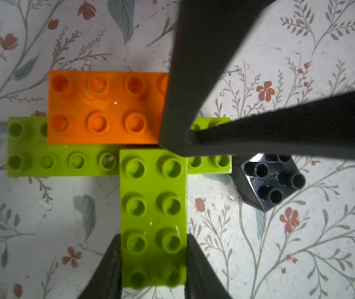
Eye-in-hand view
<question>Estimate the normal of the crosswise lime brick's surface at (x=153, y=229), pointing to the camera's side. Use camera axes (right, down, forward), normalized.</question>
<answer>(0.18, 0.00, -0.98)</answer>
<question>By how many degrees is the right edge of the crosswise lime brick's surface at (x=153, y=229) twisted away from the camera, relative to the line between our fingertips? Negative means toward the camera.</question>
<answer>3</answer>
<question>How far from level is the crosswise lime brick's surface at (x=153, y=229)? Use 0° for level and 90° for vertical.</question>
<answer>1 deg</answer>
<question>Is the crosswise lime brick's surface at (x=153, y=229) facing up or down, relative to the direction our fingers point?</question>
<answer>Up</answer>
